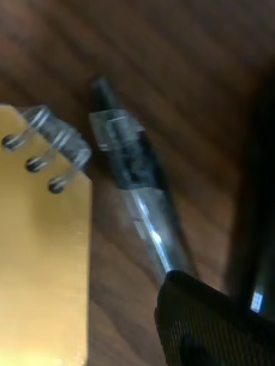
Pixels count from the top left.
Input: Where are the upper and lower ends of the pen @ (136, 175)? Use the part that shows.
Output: (94, 80) and (181, 280)
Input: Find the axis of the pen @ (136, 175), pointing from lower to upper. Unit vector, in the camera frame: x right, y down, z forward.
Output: (-0.34, -0.85, -0.41)
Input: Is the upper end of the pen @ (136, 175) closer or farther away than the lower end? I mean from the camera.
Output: Closer.
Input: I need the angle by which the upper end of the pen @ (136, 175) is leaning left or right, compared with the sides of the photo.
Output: 24 degrees left.
